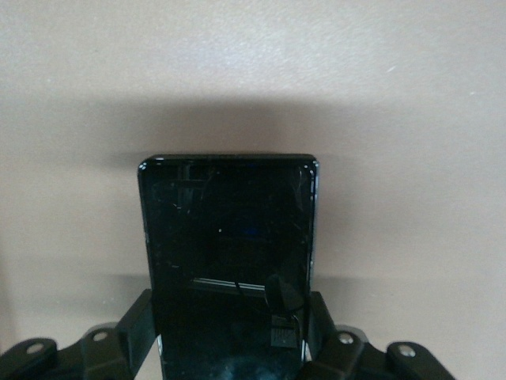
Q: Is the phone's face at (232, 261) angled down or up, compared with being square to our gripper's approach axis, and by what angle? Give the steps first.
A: Normal (right, down, forward): [-0.07, 0.24, -0.97]
Fingers: [0.00, -0.11, 0.99]
Result: 8° down.
